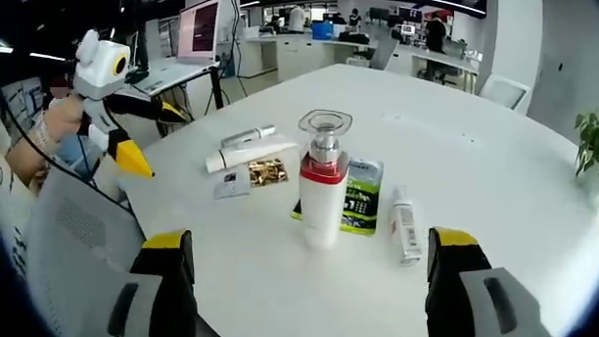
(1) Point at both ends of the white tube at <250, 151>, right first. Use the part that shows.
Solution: <295, 137> and <206, 165>
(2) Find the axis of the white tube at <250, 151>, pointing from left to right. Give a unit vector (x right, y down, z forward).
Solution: [0.83, -0.33, 0.45]
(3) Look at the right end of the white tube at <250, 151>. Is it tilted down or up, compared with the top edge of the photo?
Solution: up
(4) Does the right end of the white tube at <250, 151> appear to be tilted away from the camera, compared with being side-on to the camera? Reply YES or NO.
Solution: YES
